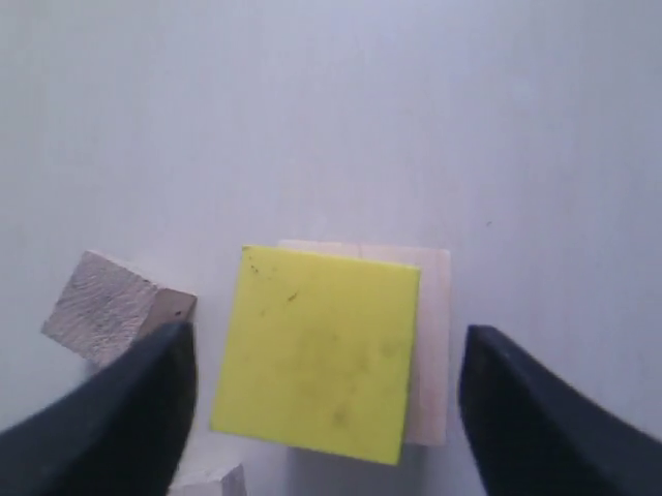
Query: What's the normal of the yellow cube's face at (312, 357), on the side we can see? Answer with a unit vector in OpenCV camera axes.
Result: [-0.11, -0.17, -0.98]
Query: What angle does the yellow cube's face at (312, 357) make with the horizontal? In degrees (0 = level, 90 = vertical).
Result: 1 degree
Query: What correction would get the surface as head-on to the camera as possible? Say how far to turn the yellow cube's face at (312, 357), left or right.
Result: turn it 8 degrees right
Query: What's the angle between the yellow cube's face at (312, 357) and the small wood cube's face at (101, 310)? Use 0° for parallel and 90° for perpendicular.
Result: 0 degrees
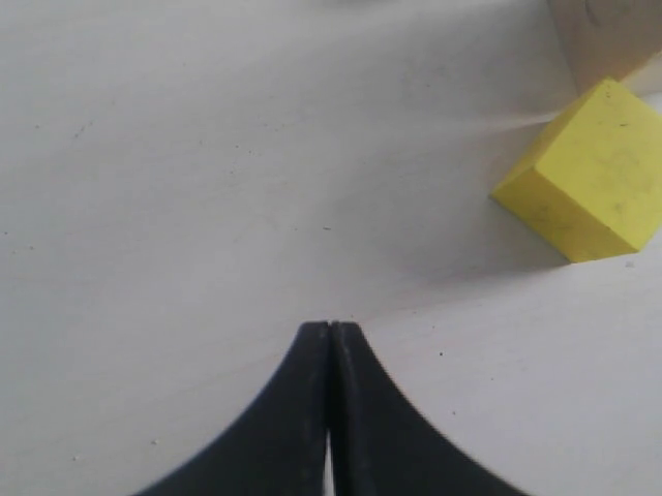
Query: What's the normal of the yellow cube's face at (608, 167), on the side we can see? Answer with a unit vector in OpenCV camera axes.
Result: [0.02, -0.12, -0.99]
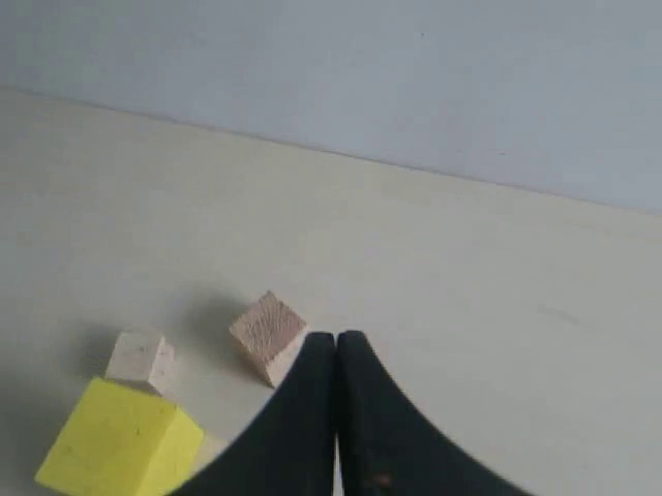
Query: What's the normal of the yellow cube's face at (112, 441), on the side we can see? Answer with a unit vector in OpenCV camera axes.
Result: [-0.08, -0.53, -0.84]
